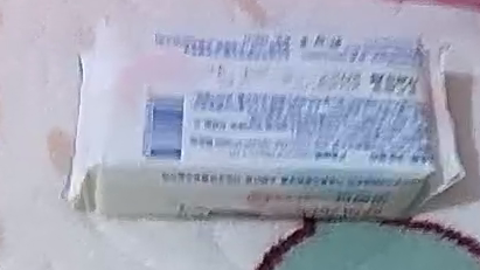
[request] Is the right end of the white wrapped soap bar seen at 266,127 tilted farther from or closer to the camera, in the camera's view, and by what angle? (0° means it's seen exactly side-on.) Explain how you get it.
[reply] Ends: right 465,134; left 69,122
Axis, left to right (right, down, forward): (1.00, 0.03, 0.03)
Result: Farther from the camera by 4°.
